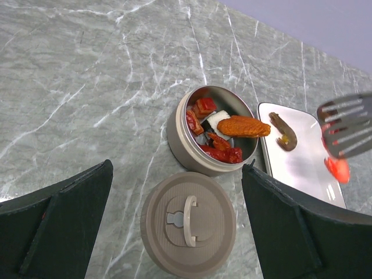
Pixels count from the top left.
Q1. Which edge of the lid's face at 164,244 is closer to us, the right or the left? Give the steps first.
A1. Normal (right, down, forward): x=0.43, y=-0.36, z=-0.83
Result: the left edge

